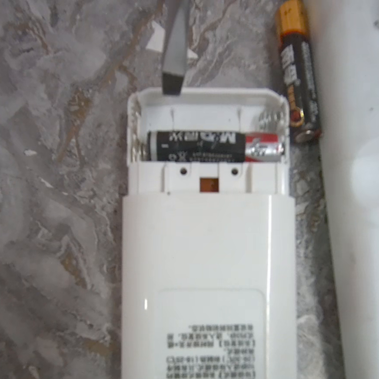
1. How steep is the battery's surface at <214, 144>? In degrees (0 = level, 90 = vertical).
3°
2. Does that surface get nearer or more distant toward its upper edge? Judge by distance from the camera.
more distant
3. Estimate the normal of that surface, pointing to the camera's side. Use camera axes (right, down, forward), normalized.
x=-0.03, y=-0.34, z=-0.94
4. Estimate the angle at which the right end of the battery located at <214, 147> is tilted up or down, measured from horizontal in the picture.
0°
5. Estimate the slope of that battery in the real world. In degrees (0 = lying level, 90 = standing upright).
2°
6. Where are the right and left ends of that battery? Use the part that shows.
<285, 147> and <144, 147>
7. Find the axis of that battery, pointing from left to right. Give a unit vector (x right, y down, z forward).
x=1.00, y=-0.01, z=-0.02
